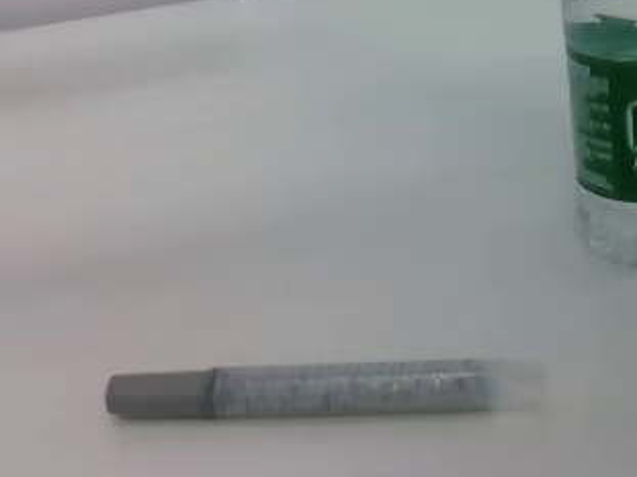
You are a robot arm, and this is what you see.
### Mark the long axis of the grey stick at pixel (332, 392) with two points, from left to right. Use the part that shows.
(104, 400) and (541, 383)

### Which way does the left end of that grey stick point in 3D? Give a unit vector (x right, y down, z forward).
x=-0.96, y=0.01, z=0.27

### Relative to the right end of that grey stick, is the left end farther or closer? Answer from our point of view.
farther

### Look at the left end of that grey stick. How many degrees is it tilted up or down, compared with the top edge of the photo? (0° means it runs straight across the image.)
2° down

